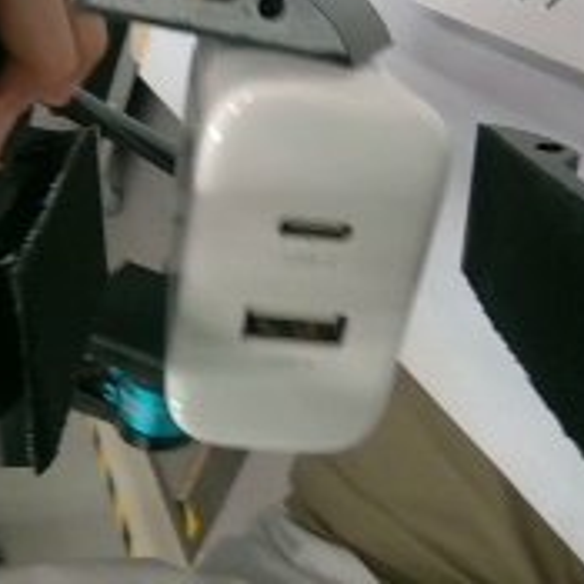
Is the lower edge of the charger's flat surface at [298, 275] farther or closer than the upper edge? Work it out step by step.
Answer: Normal (right, down, forward): x=0.09, y=0.49, z=-0.87
Result: farther
